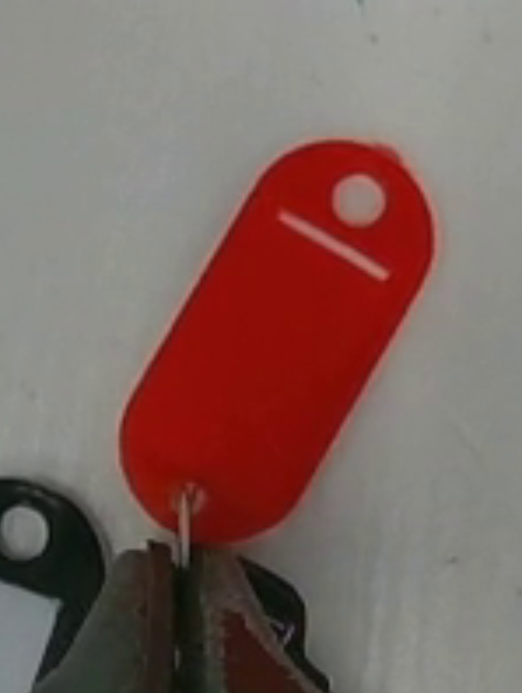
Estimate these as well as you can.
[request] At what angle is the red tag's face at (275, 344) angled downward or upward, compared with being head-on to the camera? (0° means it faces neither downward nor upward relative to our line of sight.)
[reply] upward by 4 deg
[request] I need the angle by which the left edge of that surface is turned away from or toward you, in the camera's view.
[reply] toward me by 6 deg
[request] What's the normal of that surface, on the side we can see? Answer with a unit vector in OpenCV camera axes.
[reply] x=0.10, y=-0.06, z=-0.99
